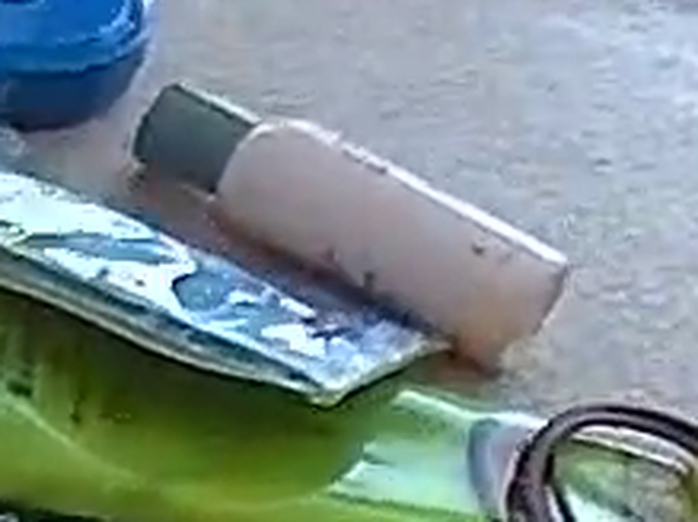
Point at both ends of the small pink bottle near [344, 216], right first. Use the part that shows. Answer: [546, 320] and [139, 117]
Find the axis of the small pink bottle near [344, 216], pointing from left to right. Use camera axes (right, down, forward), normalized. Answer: x=0.83, y=0.45, z=-0.32
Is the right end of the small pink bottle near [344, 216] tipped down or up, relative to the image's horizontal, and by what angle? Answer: Down by 27°.
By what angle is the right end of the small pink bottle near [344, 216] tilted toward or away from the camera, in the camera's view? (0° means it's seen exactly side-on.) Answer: Toward by 20°.
